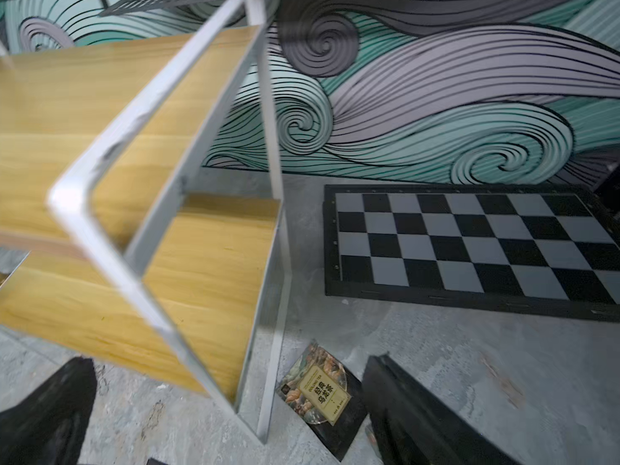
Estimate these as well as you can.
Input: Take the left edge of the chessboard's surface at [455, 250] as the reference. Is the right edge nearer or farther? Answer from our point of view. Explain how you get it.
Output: Normal (right, down, forward): x=0.08, y=-0.62, z=-0.78
Result: Farther
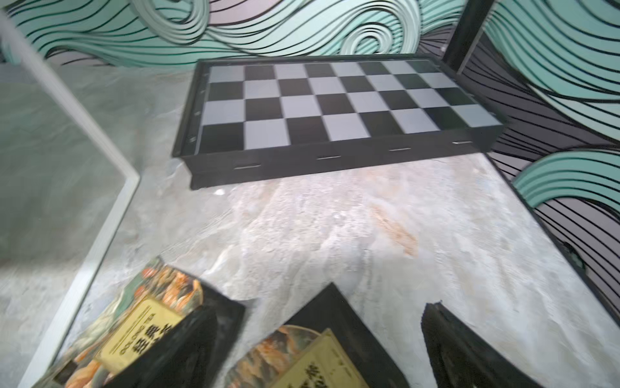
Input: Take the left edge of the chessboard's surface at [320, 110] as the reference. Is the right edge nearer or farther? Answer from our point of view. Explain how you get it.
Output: Normal (right, down, forward): x=0.07, y=-0.61, z=-0.79
Result: Farther
